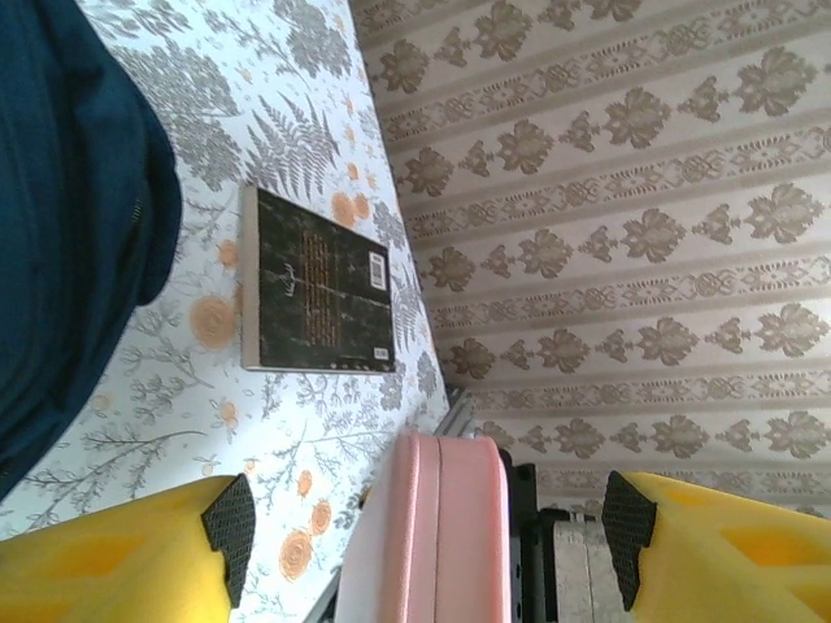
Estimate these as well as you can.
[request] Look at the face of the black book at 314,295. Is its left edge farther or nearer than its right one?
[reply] nearer
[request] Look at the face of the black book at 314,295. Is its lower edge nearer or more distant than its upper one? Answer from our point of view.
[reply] nearer
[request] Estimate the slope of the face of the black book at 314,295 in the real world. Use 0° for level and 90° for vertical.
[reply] 1°
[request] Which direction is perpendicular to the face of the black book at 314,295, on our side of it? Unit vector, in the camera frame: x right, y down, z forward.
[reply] x=0.89, y=-0.14, z=-0.44
